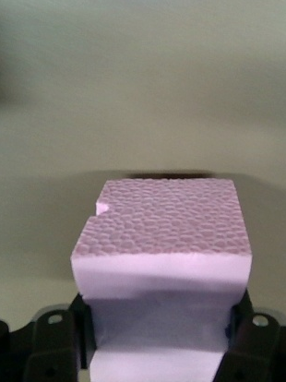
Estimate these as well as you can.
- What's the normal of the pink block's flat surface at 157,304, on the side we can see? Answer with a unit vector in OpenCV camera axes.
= x=-0.08, y=0.45, z=-0.89
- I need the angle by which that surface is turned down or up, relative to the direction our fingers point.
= Down by 17°
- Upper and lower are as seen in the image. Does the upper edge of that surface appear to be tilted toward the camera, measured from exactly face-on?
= Yes
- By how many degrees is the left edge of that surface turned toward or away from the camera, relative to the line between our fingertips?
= Toward by 2°
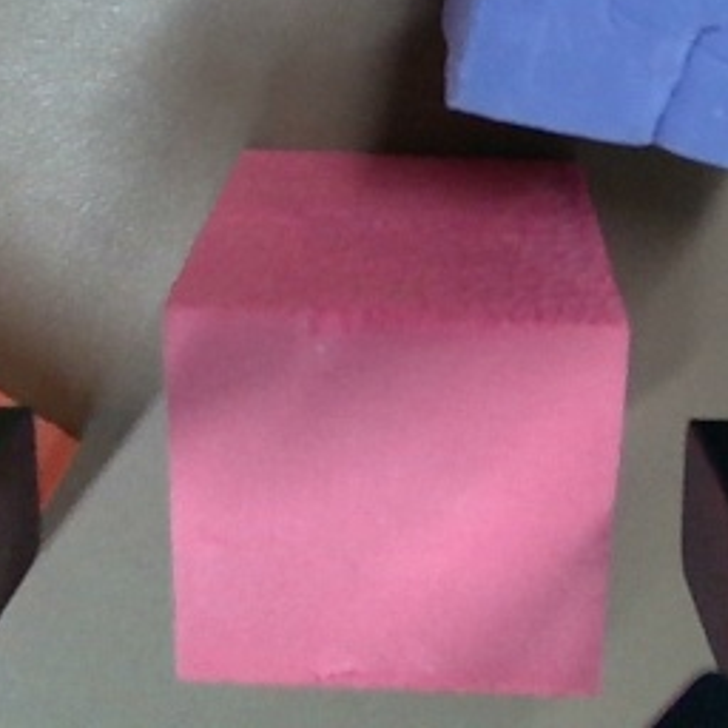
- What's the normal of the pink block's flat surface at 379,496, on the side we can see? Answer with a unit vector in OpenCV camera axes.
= x=-0.07, y=0.48, z=-0.87
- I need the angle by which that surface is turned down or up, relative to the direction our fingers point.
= Down by 8°
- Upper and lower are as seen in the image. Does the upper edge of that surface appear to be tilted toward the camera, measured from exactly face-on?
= Yes
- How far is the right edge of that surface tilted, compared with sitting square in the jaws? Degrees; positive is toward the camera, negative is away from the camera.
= 1
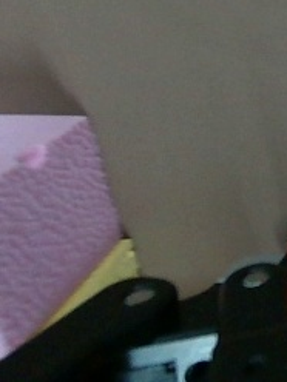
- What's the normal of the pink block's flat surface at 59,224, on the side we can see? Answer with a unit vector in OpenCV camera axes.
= x=0.81, y=0.05, z=-0.59
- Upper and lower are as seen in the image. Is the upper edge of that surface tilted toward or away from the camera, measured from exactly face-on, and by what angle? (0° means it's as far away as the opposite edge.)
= Toward by 7°
